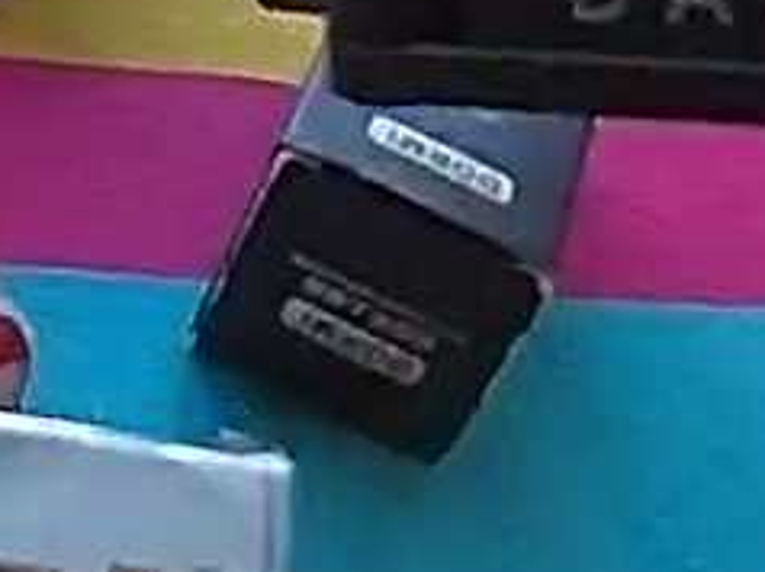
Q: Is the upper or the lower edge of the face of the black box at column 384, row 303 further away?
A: Lower.
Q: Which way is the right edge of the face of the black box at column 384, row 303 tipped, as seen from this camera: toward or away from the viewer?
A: Toward.
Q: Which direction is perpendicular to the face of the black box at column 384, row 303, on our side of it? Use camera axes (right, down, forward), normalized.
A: (-0.26, 0.56, -0.79)
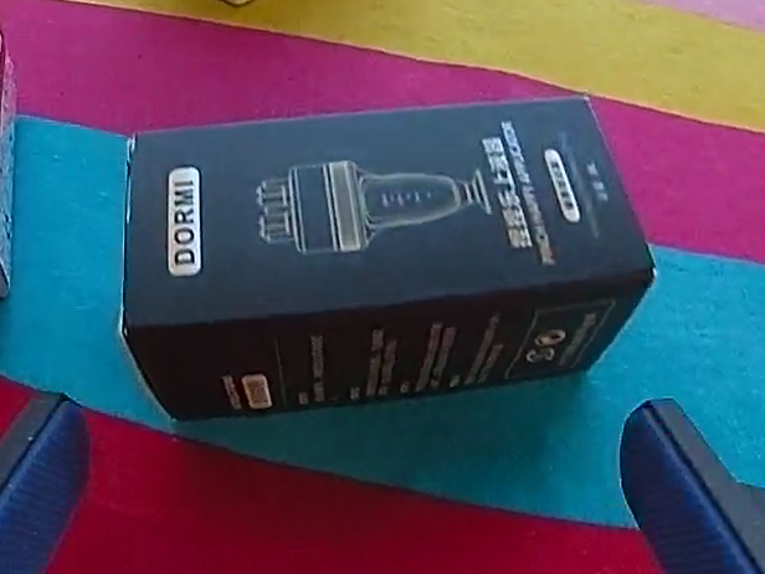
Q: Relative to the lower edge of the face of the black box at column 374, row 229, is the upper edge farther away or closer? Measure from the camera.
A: Farther away.
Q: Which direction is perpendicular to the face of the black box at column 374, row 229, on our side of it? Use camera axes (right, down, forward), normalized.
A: (0.06, -0.47, -0.88)
